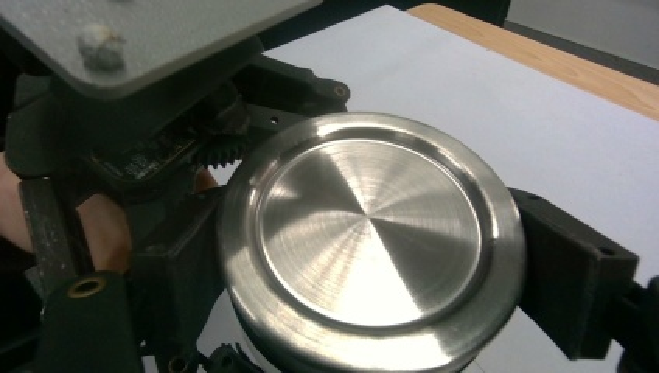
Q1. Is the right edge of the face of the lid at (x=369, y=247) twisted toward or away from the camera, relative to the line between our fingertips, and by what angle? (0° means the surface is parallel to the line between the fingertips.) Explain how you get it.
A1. Normal (right, down, forward): x=0.04, y=-0.55, z=-0.84
Line between the fingertips: x=1.00, y=0.01, z=0.01
Result: away from the camera by 1°

